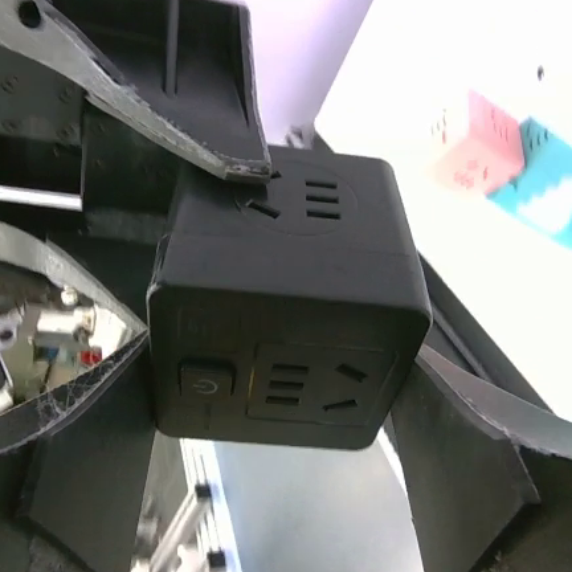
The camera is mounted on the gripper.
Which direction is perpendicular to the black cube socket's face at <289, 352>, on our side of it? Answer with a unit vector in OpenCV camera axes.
(-0.01, 0.70, -0.72)
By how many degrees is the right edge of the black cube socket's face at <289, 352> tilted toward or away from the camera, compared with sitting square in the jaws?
1 degree toward
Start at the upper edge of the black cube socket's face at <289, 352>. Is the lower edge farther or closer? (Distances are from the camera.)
farther
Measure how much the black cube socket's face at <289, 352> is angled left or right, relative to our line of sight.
0 degrees
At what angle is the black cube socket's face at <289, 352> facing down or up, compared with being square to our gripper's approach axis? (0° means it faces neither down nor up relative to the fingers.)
7 degrees up
